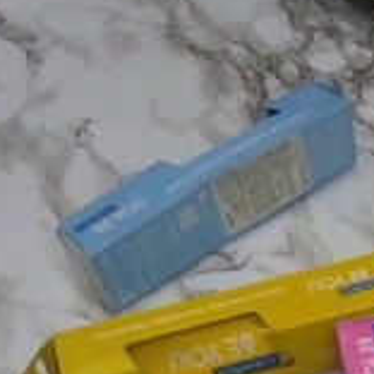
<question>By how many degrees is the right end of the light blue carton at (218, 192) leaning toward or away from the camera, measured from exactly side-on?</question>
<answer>Away by 17°.</answer>
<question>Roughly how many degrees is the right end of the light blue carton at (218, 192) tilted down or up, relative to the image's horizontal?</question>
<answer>Up by 30°.</answer>
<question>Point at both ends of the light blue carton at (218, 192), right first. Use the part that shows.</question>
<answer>(353, 116) and (83, 270)</answer>
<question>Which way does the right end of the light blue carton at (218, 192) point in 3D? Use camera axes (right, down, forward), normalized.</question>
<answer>[0.84, -0.48, 0.27]</answer>
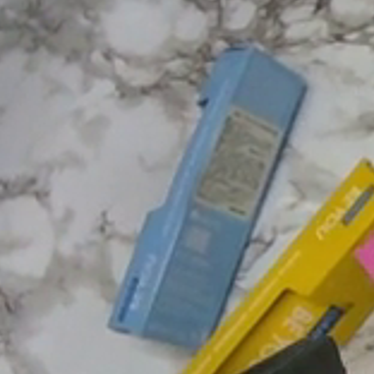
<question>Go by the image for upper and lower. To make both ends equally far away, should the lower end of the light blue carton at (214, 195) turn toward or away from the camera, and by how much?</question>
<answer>Turn it away from the camera by 8°.</answer>
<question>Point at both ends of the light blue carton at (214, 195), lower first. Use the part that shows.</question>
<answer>(156, 340) and (270, 56)</answer>
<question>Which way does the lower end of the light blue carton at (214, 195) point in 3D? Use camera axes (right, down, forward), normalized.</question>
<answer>[-0.35, 0.93, -0.14]</answer>
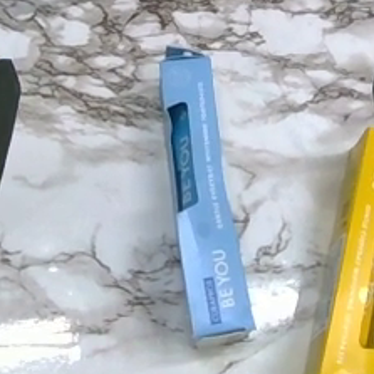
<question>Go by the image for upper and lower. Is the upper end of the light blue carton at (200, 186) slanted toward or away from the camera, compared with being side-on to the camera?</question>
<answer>Away.</answer>
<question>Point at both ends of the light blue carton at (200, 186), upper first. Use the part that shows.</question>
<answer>(181, 46) and (221, 343)</answer>
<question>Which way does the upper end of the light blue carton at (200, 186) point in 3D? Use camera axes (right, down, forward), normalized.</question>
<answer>[-0.12, -0.93, 0.34]</answer>
